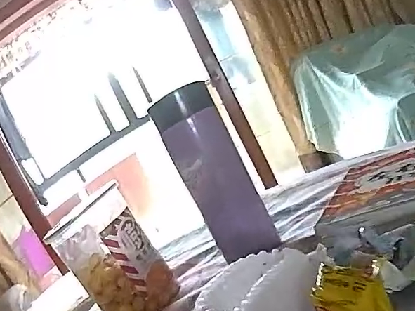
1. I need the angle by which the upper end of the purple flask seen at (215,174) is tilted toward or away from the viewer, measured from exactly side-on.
toward the viewer by 5 degrees
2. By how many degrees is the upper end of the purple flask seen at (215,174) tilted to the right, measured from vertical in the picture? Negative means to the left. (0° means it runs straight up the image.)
-26
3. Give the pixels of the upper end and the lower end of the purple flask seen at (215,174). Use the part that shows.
(175,89) and (257,259)
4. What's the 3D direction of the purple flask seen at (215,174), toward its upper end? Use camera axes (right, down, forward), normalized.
x=-0.45, y=-0.89, z=-0.04
